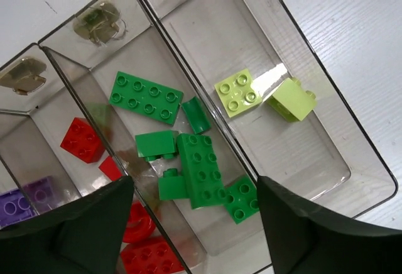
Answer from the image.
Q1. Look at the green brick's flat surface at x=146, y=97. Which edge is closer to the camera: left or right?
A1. Right.

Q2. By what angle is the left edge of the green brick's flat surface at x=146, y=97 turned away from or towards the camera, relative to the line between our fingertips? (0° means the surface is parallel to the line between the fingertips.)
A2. 6 degrees away.

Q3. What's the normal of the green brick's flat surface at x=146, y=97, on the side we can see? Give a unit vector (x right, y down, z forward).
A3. [-0.11, 0.02, -0.99]

